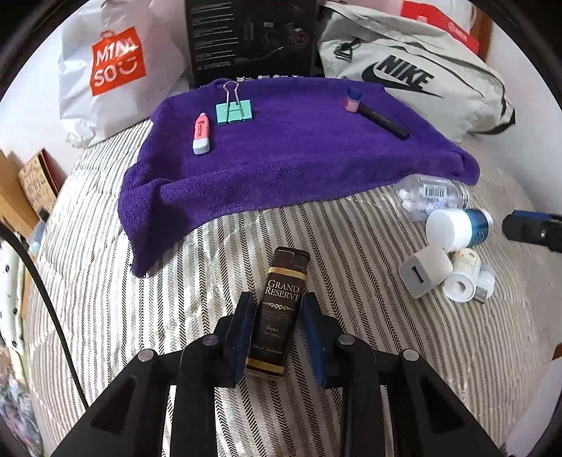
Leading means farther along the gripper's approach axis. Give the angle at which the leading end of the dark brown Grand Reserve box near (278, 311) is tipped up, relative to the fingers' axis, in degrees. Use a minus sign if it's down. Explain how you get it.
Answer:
Ends: upper (293, 248); lower (262, 374)
Axis, lower to upper (right, down, forward): (0.23, -0.80, 0.56)
Fingers: (-0.02, -0.19, 0.98)
Result: 44
